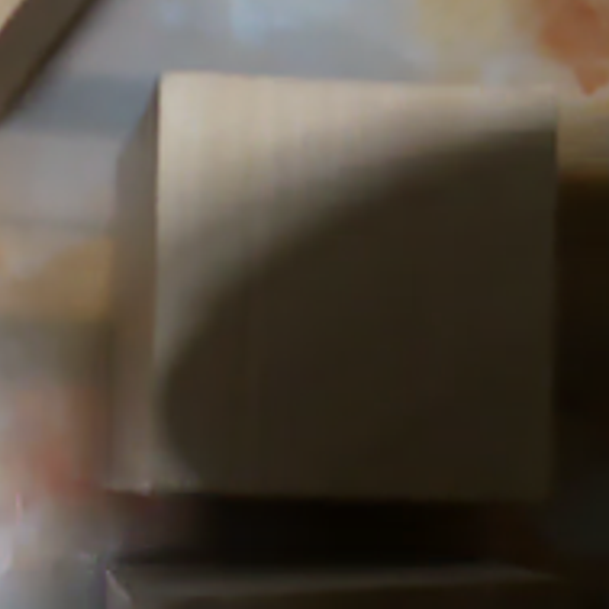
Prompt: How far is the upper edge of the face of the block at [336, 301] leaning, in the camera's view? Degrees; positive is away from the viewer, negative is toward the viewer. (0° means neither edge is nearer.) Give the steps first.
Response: Normal (right, down, forward): [0.22, -0.10, -0.97]
Result: 6

